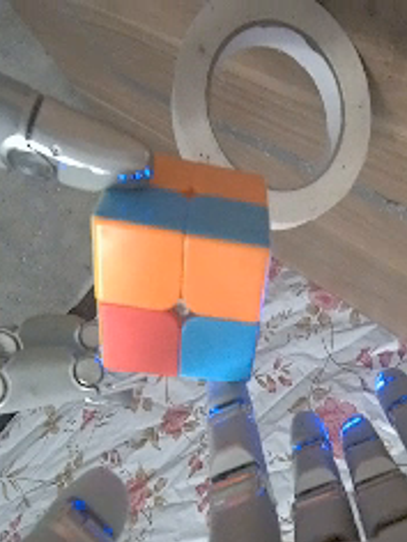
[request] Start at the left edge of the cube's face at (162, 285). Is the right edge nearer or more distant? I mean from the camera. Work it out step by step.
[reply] Normal (right, down, forward): [-0.10, 0.41, -0.91]
Result: Nearer
